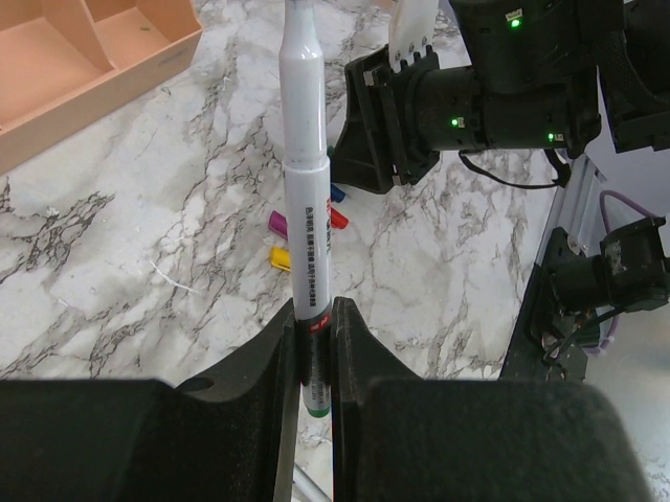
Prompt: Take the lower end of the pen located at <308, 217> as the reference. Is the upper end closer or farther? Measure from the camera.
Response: closer

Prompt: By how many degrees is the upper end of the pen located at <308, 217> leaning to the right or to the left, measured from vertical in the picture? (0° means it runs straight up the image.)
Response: left by 2°

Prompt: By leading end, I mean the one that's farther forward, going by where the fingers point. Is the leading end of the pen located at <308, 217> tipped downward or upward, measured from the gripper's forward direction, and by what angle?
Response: up by 75°

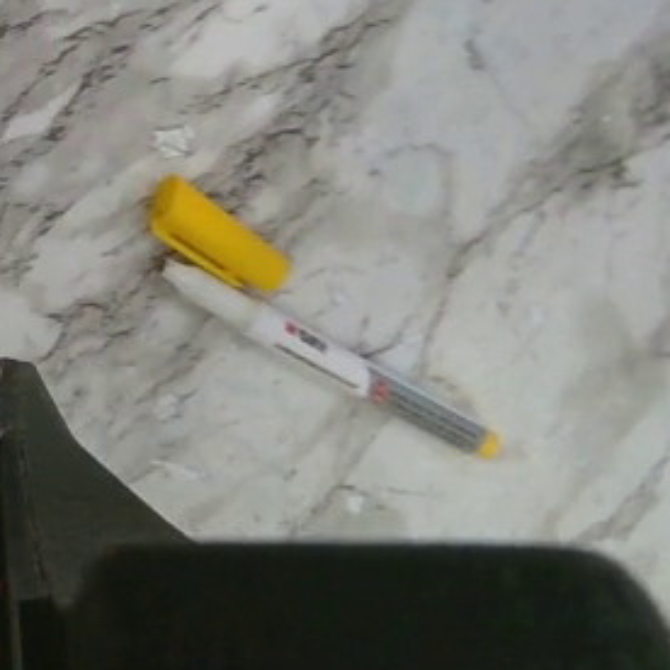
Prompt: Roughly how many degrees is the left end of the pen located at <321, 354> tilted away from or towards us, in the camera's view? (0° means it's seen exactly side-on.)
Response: towards by 42°

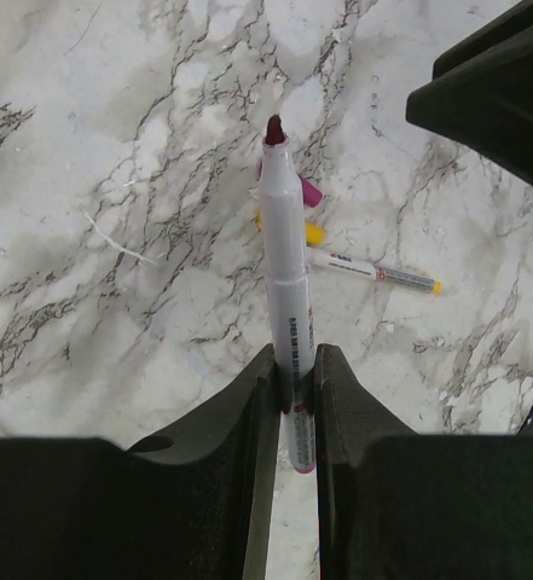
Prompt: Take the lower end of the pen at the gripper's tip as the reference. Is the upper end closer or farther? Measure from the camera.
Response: closer

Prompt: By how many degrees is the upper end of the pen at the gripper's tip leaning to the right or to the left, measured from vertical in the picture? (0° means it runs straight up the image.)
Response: left by 5°

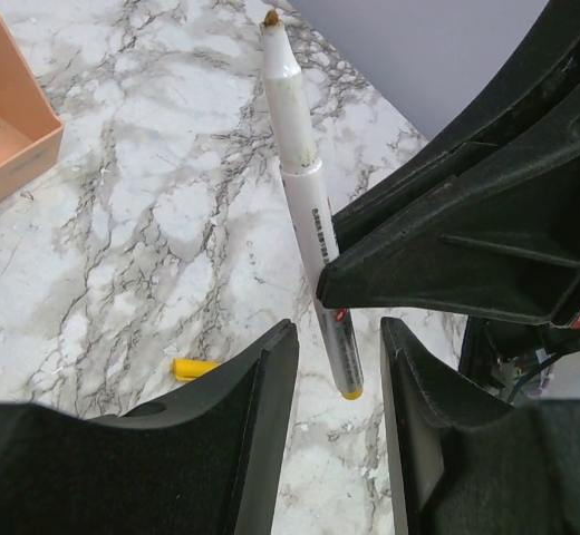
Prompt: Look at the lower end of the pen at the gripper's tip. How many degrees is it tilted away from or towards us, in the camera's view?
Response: away by 39°

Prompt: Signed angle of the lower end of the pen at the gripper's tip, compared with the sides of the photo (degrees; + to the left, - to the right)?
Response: -12

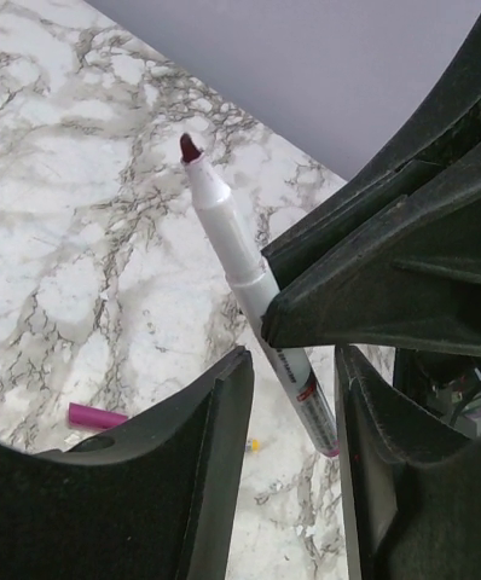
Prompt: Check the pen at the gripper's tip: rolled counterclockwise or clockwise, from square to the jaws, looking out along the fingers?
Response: CCW

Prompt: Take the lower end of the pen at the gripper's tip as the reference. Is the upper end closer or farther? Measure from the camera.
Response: closer

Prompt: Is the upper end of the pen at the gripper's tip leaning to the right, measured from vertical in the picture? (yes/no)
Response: no

